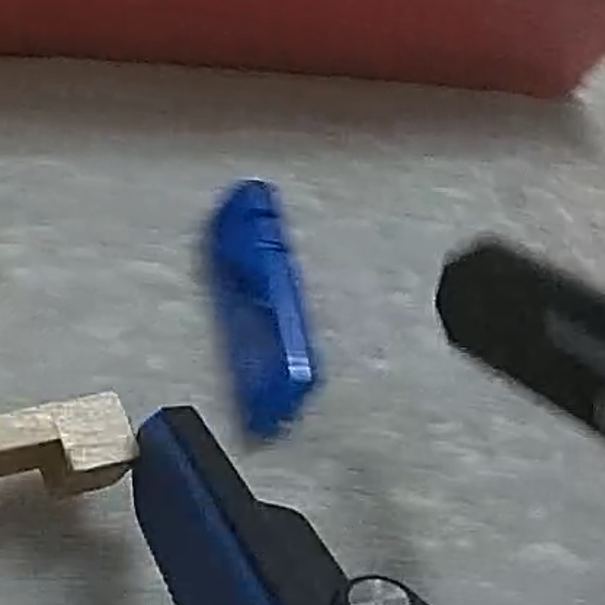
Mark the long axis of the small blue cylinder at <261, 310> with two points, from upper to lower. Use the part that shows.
<230, 183> and <287, 438>
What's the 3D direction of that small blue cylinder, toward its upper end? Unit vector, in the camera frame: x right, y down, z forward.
(-0.24, -0.86, 0.46)
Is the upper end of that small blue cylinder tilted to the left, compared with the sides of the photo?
Yep.
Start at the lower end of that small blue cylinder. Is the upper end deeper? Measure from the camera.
Yep.
